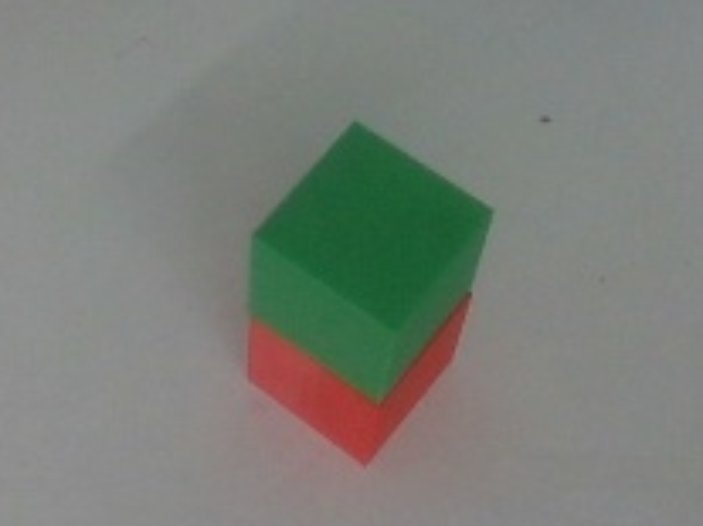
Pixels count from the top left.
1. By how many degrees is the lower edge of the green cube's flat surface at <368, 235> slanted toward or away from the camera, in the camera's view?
23° toward the camera
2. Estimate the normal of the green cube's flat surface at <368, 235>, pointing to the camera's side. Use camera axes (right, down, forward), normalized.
x=0.04, y=-0.38, z=-0.93
